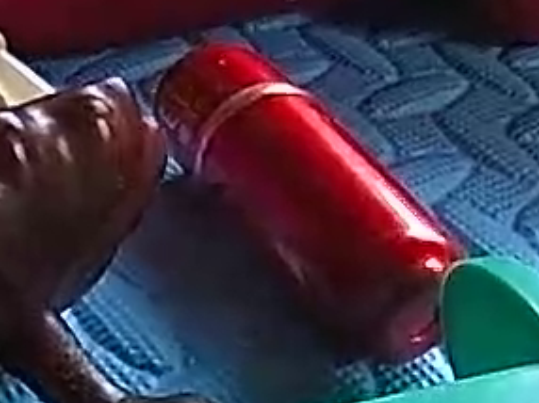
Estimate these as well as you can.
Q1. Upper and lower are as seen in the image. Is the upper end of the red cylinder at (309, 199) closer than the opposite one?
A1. Nope.

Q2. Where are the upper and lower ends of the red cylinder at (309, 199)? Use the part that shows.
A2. (183, 57) and (429, 347)

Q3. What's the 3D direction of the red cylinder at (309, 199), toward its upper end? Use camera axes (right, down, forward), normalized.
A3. [-0.49, -0.62, 0.62]

